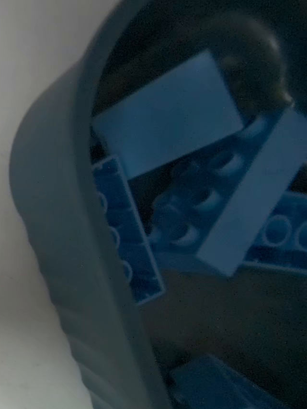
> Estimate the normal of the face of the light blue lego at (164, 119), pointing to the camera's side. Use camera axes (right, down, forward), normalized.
x=0.01, y=0.37, z=-0.93
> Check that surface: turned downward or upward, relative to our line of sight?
Down
